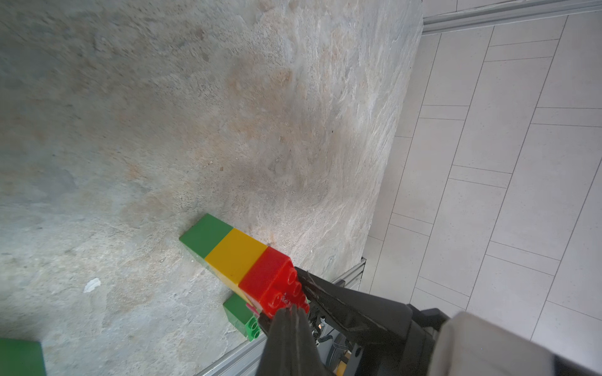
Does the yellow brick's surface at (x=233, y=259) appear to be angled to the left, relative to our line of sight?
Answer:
Yes.
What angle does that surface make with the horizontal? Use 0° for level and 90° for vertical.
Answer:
90°.
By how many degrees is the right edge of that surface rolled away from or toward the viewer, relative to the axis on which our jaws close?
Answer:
14° toward.
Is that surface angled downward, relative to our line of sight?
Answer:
No.
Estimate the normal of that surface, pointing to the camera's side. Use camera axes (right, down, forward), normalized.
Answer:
[-0.22, -0.74, -0.64]
